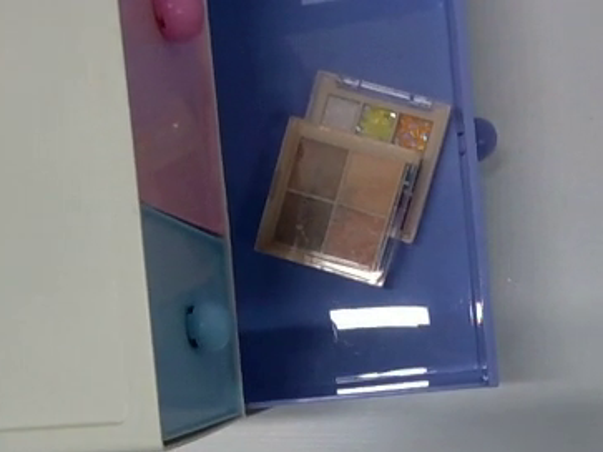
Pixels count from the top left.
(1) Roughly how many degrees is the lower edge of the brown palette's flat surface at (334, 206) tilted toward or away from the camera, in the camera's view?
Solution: 11° toward
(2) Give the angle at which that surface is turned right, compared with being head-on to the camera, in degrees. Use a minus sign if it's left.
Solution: -9
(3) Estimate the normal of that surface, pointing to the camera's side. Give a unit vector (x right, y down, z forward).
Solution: x=-0.20, y=-0.15, z=-0.97
